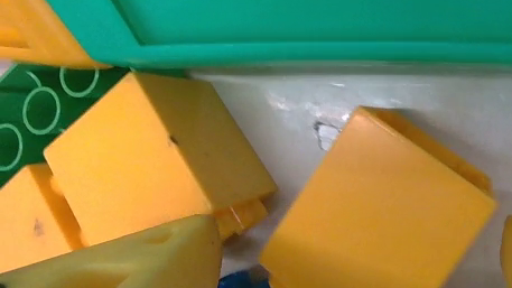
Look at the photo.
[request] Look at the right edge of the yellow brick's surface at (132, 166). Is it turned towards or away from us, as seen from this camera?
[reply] Towards us.
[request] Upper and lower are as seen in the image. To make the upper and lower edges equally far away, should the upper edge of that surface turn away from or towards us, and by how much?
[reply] Turn it away from us by 4 deg.
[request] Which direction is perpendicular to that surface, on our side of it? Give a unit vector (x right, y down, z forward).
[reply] [-0.46, 0.03, -0.89]
